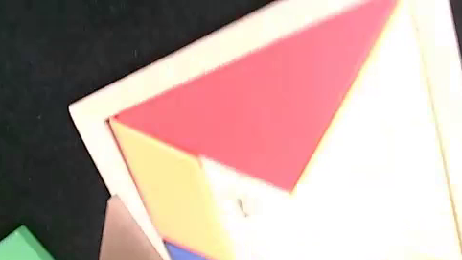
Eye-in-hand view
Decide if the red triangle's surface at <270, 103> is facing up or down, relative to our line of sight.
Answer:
down
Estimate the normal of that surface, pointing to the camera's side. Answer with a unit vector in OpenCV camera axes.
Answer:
[0.03, 0.21, -0.98]
